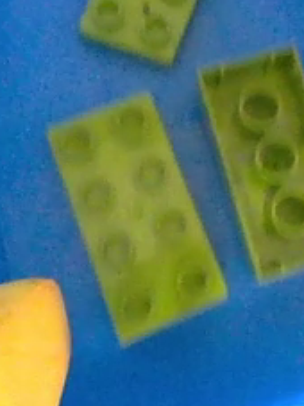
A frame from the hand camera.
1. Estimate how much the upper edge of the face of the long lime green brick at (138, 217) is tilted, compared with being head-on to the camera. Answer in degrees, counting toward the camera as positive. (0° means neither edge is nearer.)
-3
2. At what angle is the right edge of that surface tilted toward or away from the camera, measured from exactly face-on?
4 degrees toward
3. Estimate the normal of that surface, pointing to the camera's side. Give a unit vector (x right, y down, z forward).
x=-0.04, y=-0.08, z=-1.00
